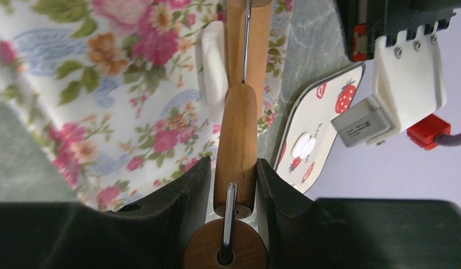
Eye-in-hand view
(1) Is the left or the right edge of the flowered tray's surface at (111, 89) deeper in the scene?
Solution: right
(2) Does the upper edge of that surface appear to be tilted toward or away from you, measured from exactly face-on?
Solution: toward
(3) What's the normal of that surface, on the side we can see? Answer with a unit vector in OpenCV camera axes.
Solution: x=0.69, y=0.49, z=-0.54
